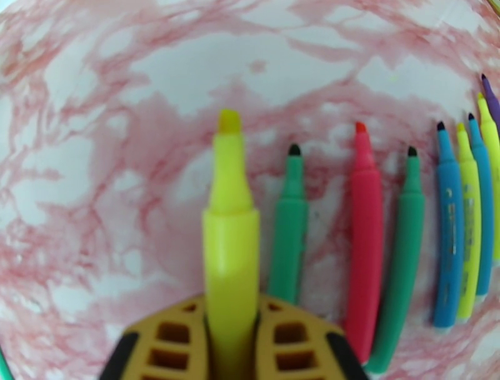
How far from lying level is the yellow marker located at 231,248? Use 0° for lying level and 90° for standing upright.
4 degrees
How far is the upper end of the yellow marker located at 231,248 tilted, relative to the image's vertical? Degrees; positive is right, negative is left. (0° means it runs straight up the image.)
-1
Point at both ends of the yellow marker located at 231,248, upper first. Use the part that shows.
230,110 and 234,379
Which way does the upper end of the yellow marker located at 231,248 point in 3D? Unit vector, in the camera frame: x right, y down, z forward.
(-0.02, -1.00, 0.09)
